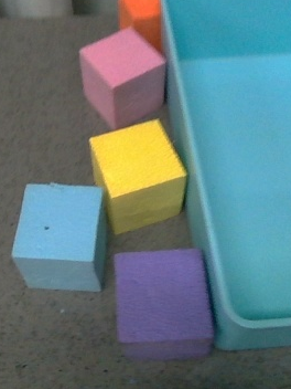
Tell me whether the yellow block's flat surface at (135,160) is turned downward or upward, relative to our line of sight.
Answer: Up.
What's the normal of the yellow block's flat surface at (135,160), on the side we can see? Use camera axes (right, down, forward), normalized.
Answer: (0.00, -0.49, -0.87)
